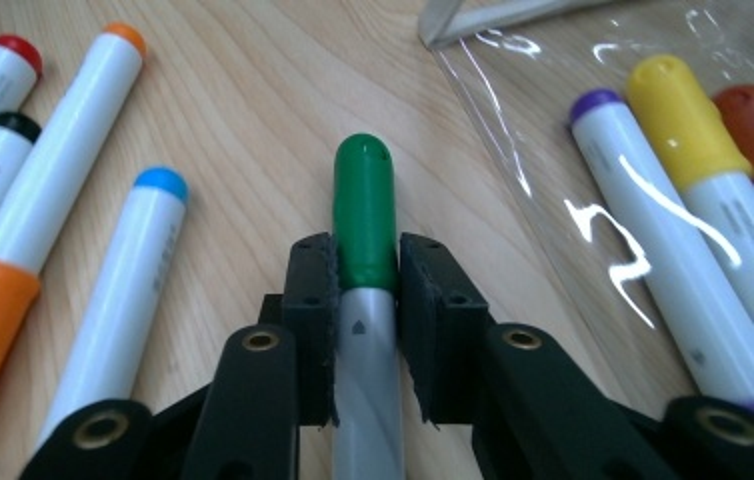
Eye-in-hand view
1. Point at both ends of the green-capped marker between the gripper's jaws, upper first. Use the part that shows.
(358, 134) and (368, 292)
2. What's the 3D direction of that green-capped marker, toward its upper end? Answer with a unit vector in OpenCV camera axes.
(-0.07, -0.88, 0.47)
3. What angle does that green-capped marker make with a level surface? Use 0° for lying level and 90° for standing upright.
1 degree
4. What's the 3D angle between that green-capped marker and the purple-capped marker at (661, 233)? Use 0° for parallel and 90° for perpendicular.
4 degrees
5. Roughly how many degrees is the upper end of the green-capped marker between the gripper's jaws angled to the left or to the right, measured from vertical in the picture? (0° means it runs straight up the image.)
to the left by 4 degrees
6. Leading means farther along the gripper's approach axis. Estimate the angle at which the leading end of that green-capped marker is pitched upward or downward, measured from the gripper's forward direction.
upward by 44 degrees
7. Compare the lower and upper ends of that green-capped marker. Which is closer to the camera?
the lower end
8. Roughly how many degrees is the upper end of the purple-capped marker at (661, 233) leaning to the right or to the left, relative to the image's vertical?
to the left by 27 degrees
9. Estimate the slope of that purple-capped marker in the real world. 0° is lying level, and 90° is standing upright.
1 degree
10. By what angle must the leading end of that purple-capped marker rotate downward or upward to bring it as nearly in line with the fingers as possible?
turn it downward by 45 degrees
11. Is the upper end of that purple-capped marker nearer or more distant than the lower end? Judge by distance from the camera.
more distant
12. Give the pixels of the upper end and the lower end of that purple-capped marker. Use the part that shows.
(590, 90) and (748, 402)
